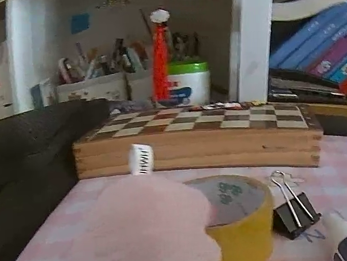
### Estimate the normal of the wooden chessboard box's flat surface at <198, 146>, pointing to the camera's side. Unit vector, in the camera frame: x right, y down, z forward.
(-0.20, 0.16, -0.97)

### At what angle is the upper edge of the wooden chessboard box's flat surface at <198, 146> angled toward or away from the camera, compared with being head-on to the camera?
11 deg toward the camera

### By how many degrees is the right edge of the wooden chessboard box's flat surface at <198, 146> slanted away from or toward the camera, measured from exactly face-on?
8 deg toward the camera

